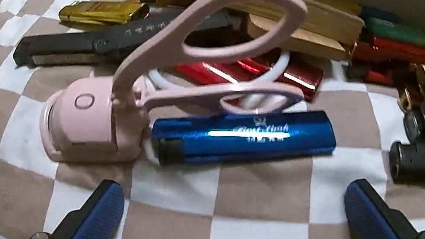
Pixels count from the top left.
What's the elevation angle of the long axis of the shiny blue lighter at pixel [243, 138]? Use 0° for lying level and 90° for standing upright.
1°
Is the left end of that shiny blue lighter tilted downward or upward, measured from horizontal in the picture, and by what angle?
3° down
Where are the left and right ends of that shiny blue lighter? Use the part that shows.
[151, 142] and [335, 131]
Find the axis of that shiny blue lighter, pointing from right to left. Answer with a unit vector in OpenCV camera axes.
[-1.00, 0.05, 0.00]
